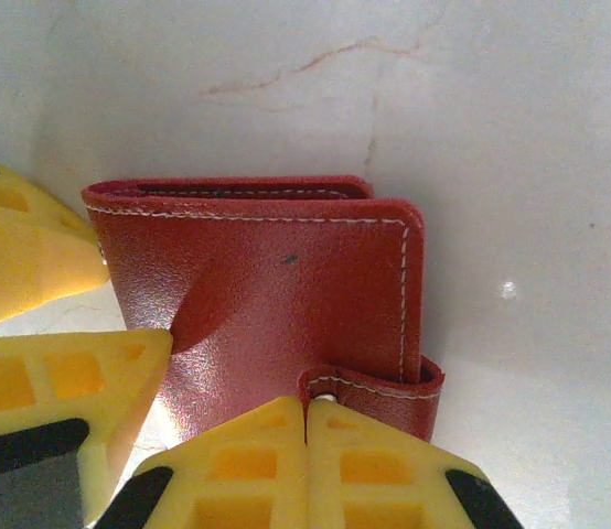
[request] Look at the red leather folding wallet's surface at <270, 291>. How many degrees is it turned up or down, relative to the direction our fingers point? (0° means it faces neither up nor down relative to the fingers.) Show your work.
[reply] Normal (right, down, forward): (-0.35, 0.44, -0.83)
Fingers: (0.00, -0.45, 0.89)
Result: down by 1°
